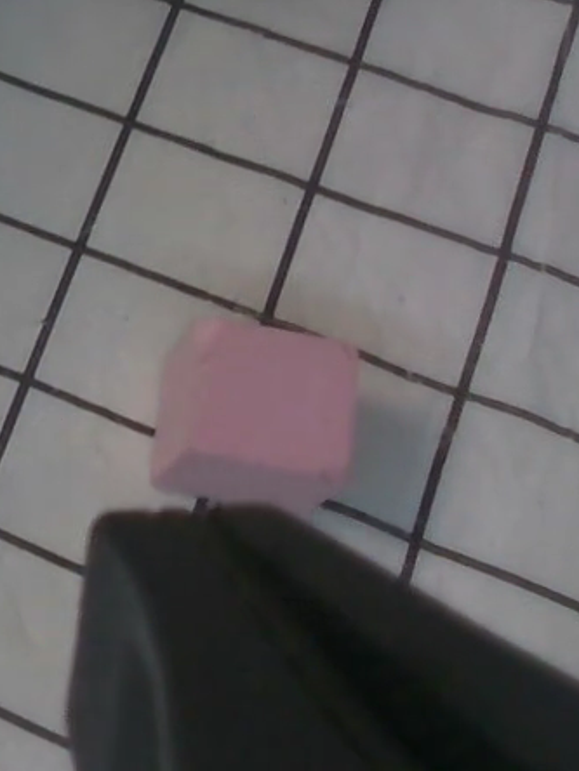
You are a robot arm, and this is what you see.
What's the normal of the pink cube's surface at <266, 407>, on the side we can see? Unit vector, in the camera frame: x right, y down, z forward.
x=0.30, y=-0.28, z=-0.91
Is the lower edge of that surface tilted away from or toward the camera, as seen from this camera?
toward
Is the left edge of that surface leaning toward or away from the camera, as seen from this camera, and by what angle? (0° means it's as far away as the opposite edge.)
18 degrees toward
